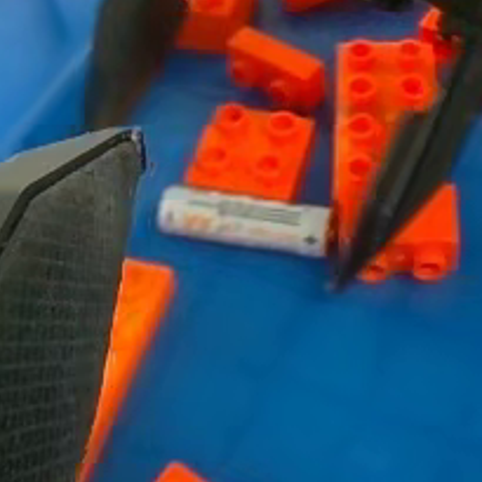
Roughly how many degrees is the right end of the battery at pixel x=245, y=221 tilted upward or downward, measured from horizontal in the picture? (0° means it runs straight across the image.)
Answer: Down by 9°
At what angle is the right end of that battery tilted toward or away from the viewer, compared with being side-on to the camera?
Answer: Toward by 18°
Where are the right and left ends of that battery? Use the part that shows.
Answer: x=330, y=235 and x=158, y=207
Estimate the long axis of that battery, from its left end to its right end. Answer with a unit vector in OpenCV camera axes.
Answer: x=0.94, y=0.17, z=-0.30
